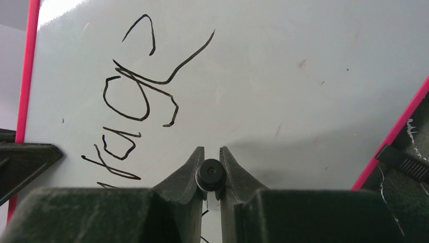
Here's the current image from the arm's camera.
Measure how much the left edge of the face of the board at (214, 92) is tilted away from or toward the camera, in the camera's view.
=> 2° away.
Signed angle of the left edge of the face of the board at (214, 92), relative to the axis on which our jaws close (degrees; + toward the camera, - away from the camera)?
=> -3
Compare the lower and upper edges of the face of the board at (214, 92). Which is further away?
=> Lower.
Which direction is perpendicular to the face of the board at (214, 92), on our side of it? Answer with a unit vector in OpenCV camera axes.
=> x=-0.03, y=0.29, z=-0.96
